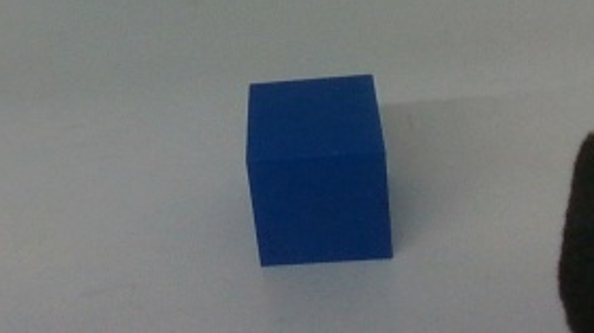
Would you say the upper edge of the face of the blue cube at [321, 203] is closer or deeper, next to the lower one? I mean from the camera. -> closer
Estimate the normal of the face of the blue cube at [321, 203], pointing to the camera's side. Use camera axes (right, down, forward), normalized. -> x=0.02, y=0.71, z=-0.70
